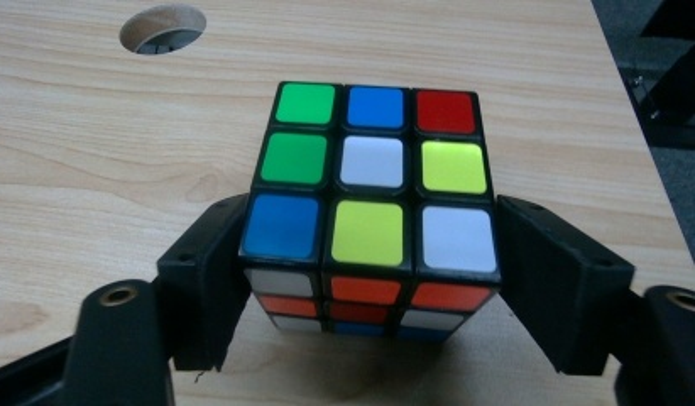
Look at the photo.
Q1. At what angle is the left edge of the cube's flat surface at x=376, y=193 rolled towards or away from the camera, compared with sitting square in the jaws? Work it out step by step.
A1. Normal (right, down, forward): x=0.00, y=-0.51, z=-0.86
Line between the fingertips: x=1.00, y=0.01, z=0.04
Result: Away from the camera by 2°.

